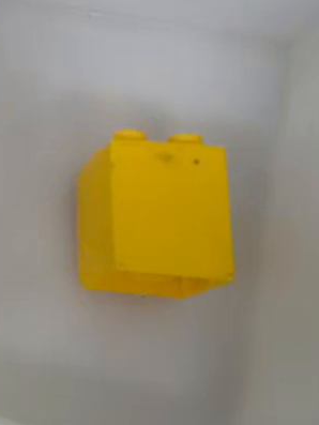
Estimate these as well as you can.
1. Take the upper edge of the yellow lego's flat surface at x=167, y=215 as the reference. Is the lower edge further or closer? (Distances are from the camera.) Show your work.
Normal (right, down, forward): [0.36, -0.28, -0.89]
Result: Closer.
